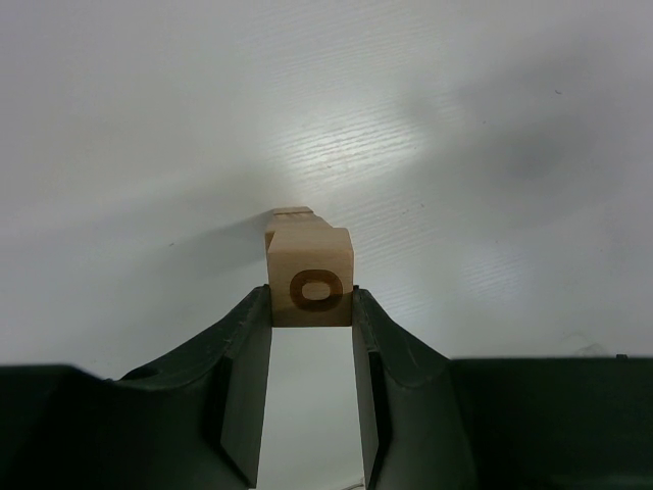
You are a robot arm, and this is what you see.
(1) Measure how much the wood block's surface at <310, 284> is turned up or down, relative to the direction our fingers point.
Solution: 35 deg up
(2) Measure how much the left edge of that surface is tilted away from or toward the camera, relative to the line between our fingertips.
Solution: 2 deg toward the camera
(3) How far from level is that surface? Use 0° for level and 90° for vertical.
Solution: 7 deg
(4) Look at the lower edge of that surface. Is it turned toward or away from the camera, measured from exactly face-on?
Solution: Away from the camera
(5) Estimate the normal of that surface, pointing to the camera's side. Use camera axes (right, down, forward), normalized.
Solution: [0.03, 0.25, -0.97]
